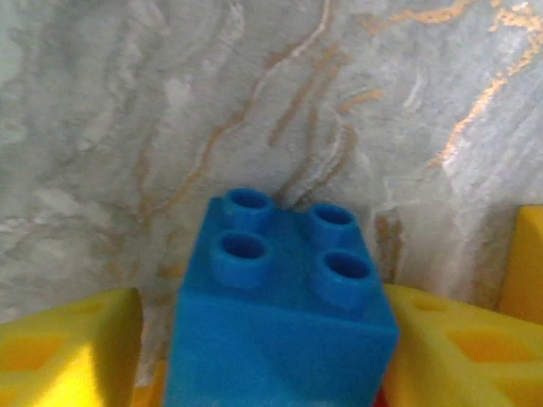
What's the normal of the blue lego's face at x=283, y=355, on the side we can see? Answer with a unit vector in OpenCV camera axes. [0.02, 0.45, -0.89]
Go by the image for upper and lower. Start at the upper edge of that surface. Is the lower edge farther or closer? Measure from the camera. Farther
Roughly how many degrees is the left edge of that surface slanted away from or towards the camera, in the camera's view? 3° towards
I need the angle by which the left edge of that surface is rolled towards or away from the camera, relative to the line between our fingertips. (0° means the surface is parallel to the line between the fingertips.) 1° away
